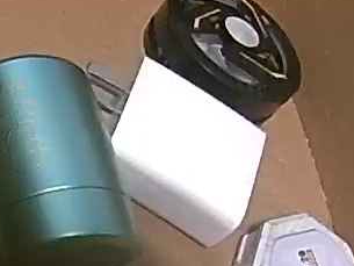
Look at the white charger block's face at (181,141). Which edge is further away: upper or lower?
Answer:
Upper.
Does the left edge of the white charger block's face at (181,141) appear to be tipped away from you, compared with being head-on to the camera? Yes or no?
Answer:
No.
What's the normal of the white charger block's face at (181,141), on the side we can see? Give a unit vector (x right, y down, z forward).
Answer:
[0.46, -0.47, -0.75]
